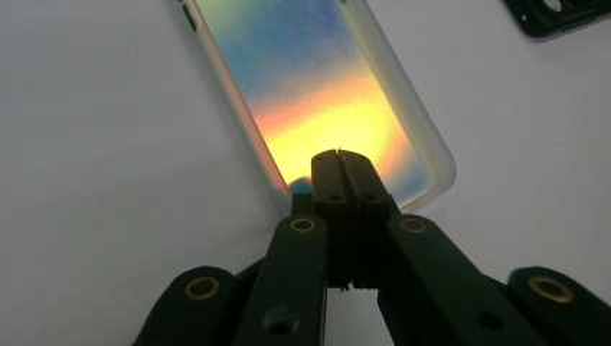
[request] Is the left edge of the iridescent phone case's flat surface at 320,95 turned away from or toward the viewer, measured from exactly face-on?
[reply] toward the viewer
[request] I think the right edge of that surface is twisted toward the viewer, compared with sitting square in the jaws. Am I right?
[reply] no
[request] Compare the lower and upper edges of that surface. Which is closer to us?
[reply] the lower edge
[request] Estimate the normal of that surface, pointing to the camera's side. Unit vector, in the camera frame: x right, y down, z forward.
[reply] (0.28, -0.24, -0.93)
